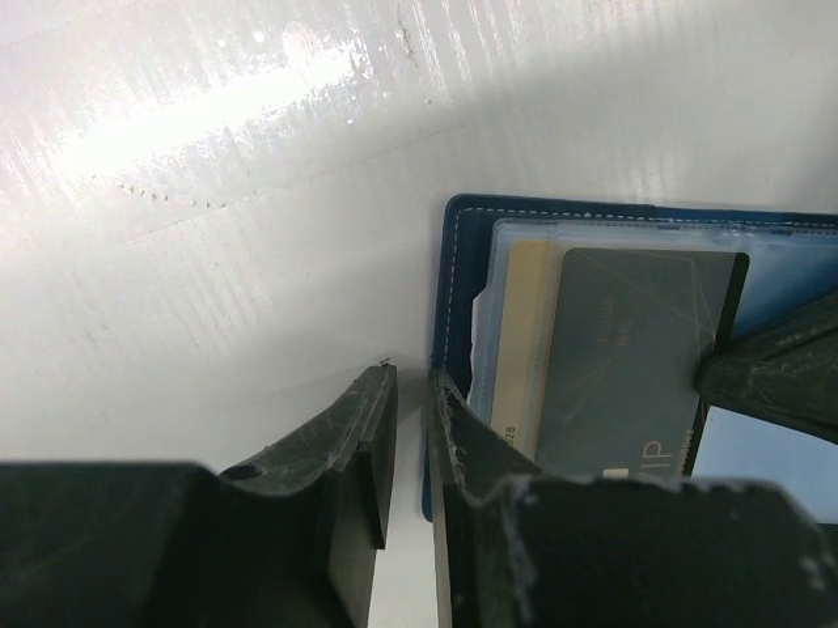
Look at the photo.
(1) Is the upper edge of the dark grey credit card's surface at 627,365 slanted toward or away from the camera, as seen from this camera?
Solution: Toward.
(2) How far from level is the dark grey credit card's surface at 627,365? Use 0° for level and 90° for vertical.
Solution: 2°.
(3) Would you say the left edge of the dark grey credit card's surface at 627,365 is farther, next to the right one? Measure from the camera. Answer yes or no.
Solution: No.
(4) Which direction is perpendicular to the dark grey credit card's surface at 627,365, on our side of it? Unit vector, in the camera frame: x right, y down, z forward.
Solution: x=0.09, y=0.33, z=-0.94
